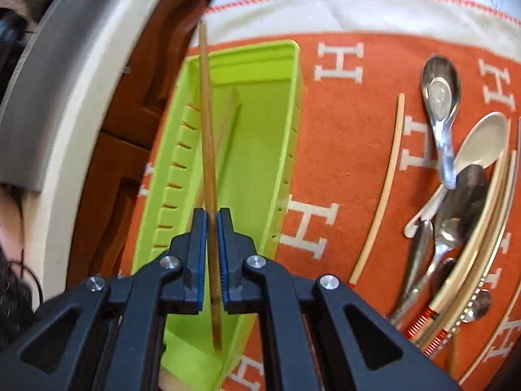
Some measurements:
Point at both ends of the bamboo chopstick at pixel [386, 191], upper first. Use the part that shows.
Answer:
[401, 93] and [351, 285]
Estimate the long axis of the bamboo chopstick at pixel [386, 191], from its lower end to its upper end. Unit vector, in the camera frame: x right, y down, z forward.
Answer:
(0.34, -0.94, -0.01)
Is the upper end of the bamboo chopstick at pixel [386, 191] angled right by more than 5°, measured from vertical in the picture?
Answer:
yep
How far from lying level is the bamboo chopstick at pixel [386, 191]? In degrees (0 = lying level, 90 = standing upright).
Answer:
0°
